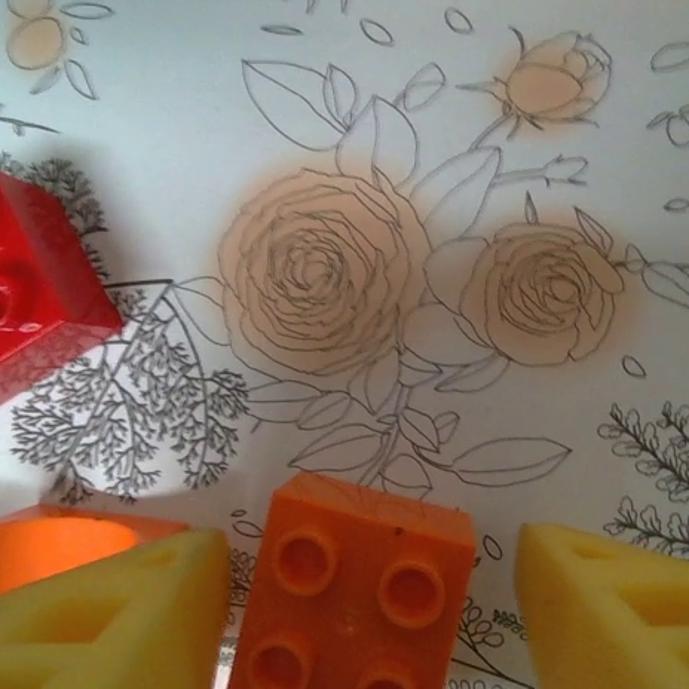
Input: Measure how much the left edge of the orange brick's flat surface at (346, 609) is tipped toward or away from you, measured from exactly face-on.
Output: away by 10 degrees
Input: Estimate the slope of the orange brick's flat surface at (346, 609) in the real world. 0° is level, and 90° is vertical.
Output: 1 degree
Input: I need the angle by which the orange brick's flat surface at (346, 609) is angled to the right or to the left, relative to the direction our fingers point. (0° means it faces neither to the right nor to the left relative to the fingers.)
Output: left by 8 degrees
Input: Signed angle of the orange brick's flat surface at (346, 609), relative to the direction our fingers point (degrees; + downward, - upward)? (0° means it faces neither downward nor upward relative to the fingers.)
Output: -29
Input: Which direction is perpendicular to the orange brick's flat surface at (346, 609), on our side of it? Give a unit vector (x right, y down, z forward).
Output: (-0.17, -0.05, -0.98)
